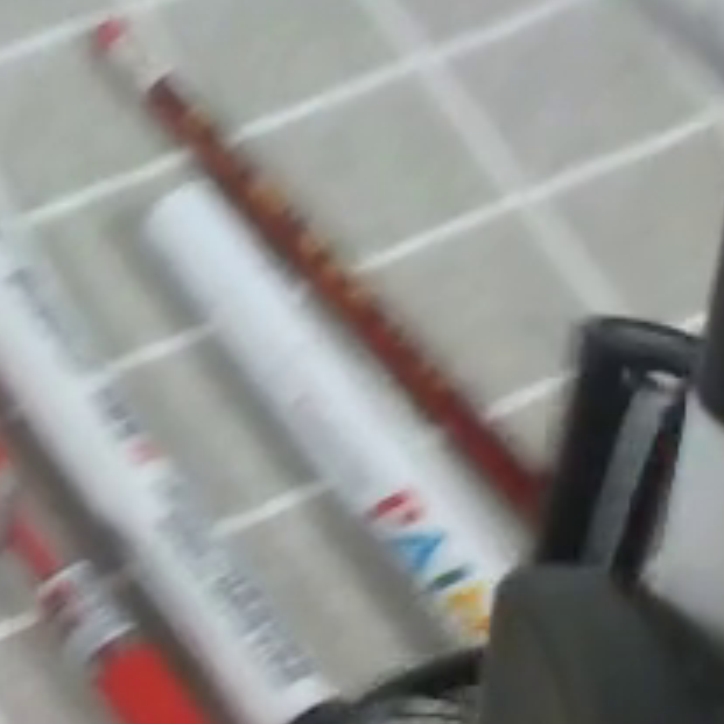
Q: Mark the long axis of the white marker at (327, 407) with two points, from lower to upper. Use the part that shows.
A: (499, 627) and (164, 197)
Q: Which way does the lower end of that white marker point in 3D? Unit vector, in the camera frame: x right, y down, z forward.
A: [0.57, 0.74, -0.36]
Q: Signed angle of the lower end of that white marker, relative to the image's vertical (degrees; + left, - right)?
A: -38
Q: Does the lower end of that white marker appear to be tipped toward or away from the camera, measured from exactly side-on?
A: Toward.
